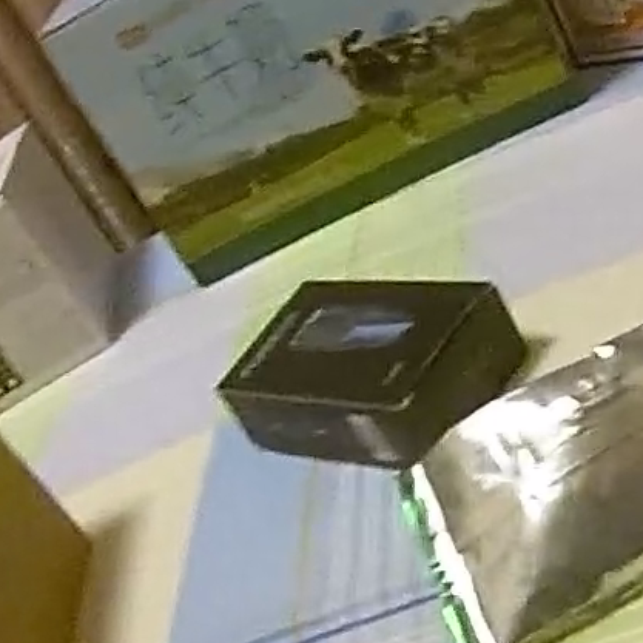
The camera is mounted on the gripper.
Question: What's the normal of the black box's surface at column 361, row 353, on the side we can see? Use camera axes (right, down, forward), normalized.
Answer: (-0.50, -0.72, -0.48)

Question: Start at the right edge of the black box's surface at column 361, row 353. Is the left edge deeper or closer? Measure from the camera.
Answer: deeper

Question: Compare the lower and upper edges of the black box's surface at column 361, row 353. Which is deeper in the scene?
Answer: upper

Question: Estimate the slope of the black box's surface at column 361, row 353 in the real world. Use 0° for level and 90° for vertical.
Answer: 2°

